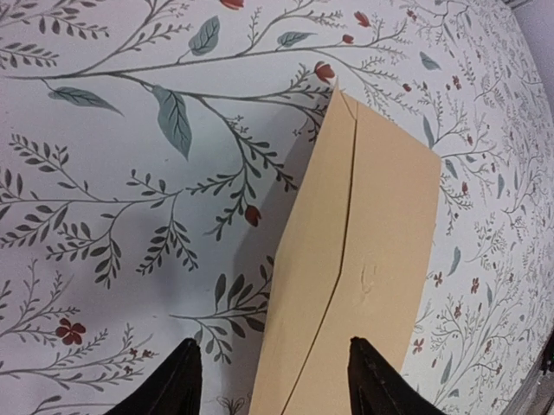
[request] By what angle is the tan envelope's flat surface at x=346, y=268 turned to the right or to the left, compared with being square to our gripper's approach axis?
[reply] Right by 27 degrees
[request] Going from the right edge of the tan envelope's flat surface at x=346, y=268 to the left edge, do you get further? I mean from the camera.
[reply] Nope
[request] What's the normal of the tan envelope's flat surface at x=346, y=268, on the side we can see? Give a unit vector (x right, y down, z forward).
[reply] x=0.41, y=-0.06, z=-0.91
